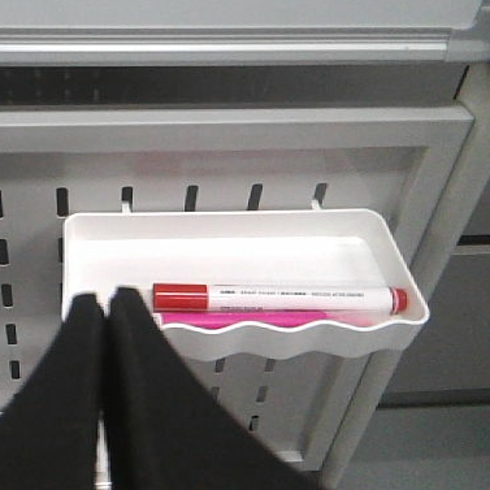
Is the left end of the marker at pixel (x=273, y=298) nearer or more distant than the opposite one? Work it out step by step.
Ends: left (x=152, y=298); right (x=407, y=299)
Axis, right to left (right, down, forward): (-0.98, 0.01, -0.20)
Result: nearer
